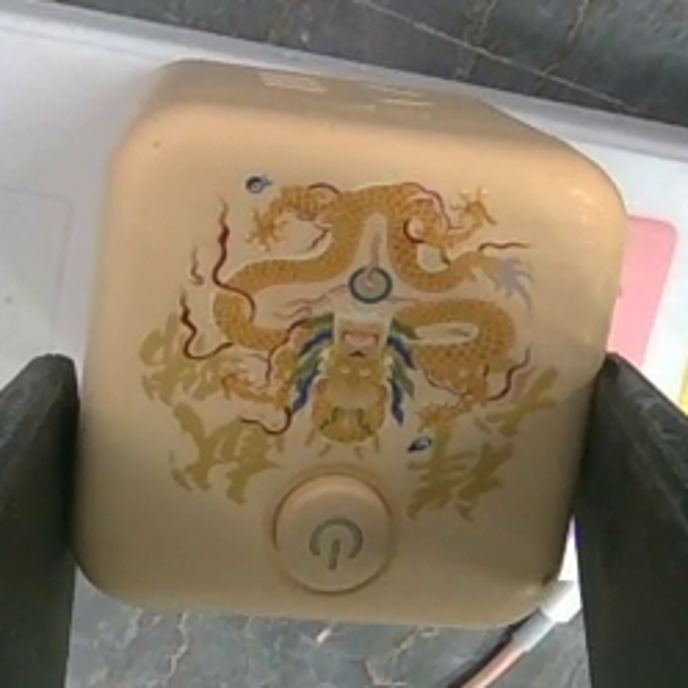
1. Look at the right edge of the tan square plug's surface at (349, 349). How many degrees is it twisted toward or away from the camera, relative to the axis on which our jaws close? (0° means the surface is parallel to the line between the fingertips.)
away from the camera by 7 degrees
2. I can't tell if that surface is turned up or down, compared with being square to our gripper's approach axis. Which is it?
up
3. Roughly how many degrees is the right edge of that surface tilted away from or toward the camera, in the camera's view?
away from the camera by 8 degrees
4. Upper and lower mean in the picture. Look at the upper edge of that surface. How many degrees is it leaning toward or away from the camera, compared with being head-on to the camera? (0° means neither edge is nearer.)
toward the camera by 16 degrees
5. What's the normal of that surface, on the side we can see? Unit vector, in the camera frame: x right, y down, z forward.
x=0.12, y=0.27, z=-0.95
